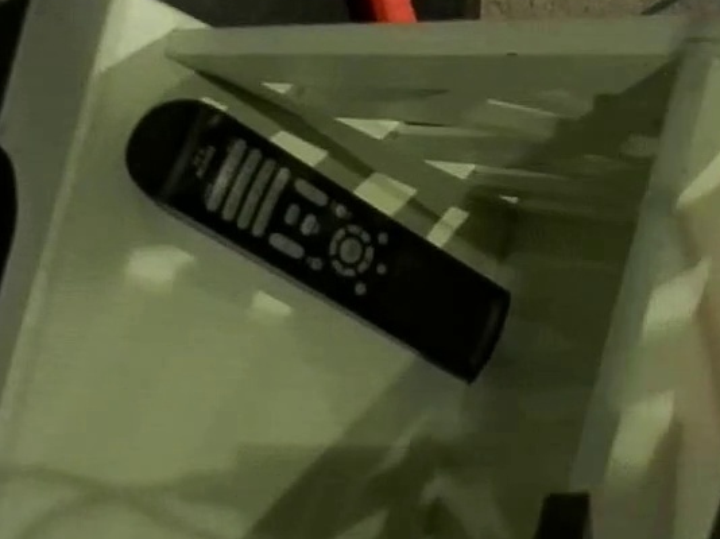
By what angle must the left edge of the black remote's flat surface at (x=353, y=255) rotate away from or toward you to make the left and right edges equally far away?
turn it away from me by 37°
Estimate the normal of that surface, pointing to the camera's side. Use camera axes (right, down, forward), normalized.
[0.60, 0.15, -0.78]
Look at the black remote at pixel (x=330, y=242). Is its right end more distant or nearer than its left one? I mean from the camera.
more distant
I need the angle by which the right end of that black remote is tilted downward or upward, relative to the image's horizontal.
downward by 31°
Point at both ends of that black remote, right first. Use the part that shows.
(x=497, y=344) and (x=138, y=125)
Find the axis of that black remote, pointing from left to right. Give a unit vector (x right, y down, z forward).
[0.69, 0.42, 0.60]
